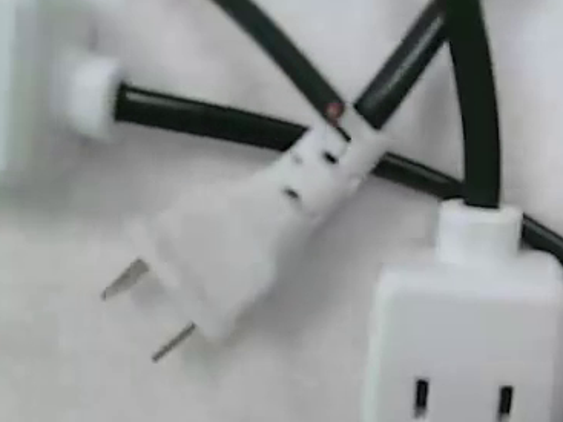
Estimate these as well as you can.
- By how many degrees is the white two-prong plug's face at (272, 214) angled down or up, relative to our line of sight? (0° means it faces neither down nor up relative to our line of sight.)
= 15 deg down.
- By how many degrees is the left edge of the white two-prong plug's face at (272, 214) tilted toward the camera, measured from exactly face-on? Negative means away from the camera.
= -6
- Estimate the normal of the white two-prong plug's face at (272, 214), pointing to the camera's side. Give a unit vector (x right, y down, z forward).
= x=-0.08, y=0.25, z=-0.96
